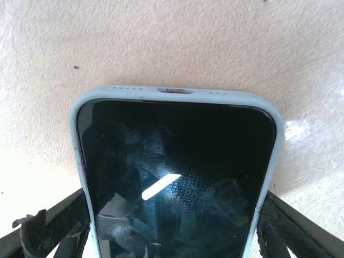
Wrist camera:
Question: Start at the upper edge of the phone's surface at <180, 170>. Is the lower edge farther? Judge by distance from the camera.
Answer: Yep.

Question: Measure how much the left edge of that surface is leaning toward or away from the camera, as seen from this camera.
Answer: Away by 5 degrees.

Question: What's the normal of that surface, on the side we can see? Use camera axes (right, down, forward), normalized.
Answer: (-0.10, 0.42, -0.90)

